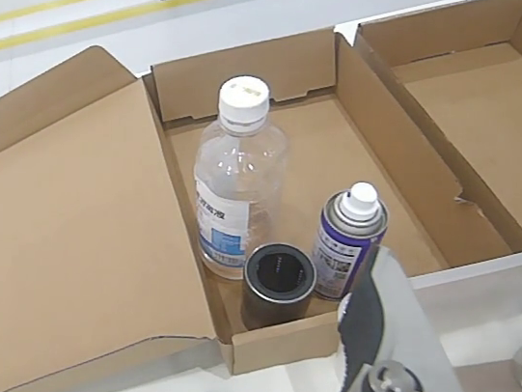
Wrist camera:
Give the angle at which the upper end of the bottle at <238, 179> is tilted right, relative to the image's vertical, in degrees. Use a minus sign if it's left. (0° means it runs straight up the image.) 7
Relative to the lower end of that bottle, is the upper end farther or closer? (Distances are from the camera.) closer
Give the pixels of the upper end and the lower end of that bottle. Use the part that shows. <251, 76> and <225, 278>
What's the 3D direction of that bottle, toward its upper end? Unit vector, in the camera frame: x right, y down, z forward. x=0.13, y=-0.76, z=-0.64
